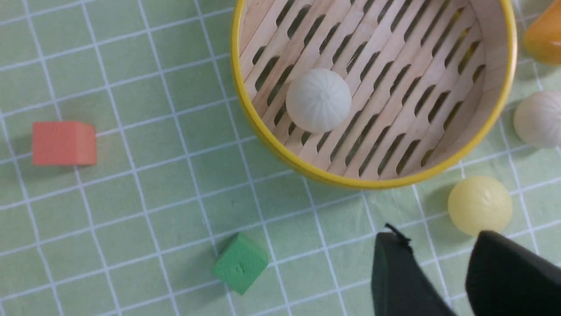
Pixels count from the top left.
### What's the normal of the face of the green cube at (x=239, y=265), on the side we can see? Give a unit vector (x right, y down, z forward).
x=0.06, y=0.00, z=-1.00

